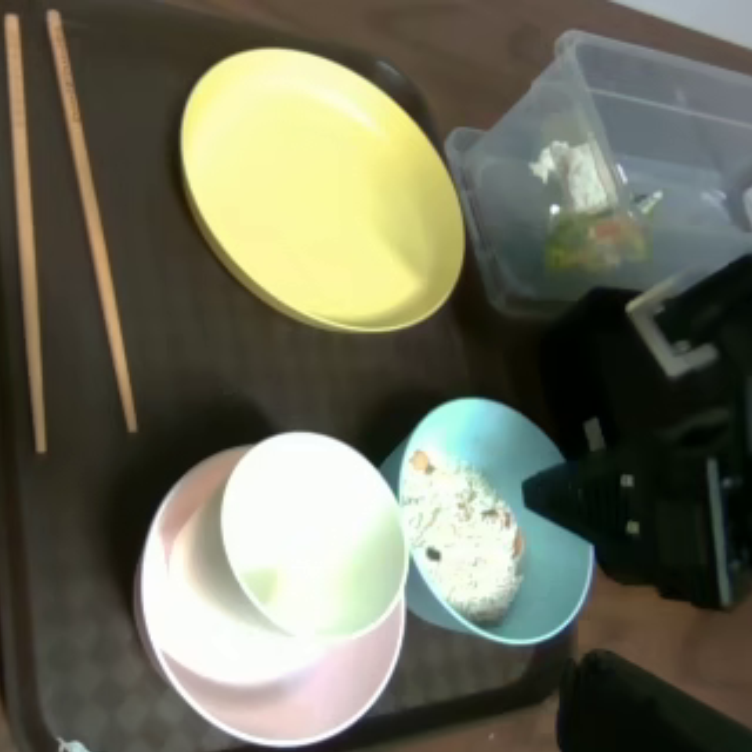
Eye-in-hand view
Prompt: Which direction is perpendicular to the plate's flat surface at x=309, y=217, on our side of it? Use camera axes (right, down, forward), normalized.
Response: x=0.56, y=-0.35, z=-0.75

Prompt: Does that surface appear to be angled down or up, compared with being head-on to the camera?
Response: up

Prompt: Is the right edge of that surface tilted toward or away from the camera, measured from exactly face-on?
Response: away

